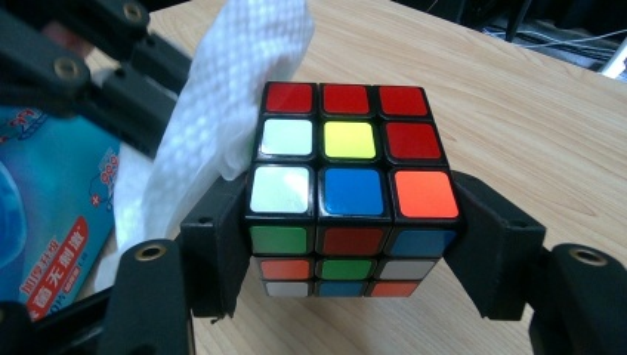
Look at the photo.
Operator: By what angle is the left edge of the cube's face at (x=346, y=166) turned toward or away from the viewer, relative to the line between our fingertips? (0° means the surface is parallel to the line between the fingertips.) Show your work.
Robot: Normal (right, down, forward): (0.02, -0.60, -0.80)
Line between the fingertips: (1.00, 0.01, 0.01)
Result: 1 degree toward.
